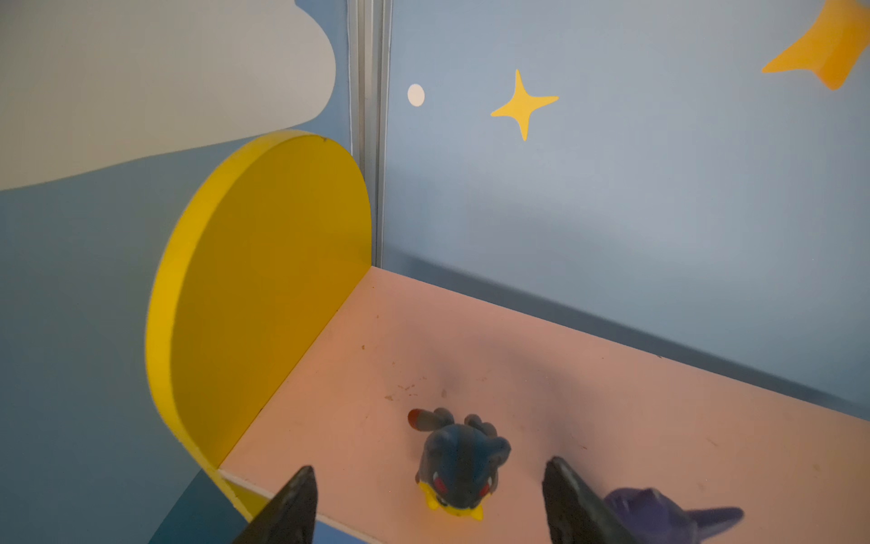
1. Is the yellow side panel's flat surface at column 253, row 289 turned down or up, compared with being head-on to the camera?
Down.
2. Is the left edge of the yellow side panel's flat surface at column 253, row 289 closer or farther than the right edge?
Closer.
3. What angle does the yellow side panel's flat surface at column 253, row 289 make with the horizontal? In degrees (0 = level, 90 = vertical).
90 degrees.
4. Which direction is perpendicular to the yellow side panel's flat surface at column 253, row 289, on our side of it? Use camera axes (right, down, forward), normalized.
(0.95, 0.28, -0.13)
